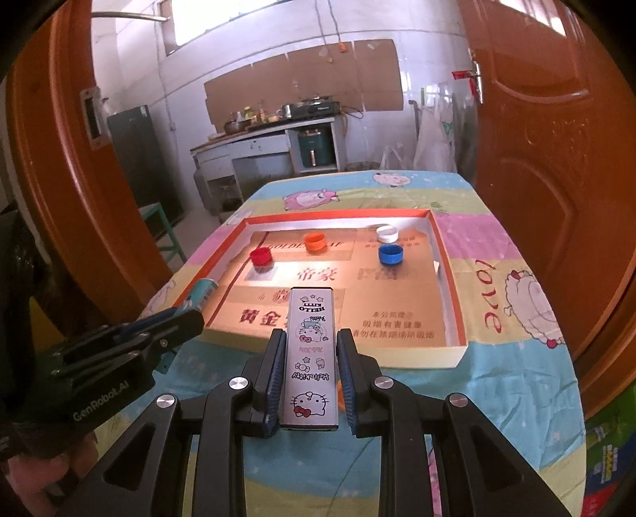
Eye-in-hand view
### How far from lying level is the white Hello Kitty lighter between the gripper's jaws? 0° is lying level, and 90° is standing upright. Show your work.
Ends: lower <309, 429>; upper <312, 287>
Axis, upper to lower (right, down, forward): x=0.00, y=0.73, z=-0.68
Up: x=-0.16, y=-0.80, z=-0.58
Result: 11 degrees.

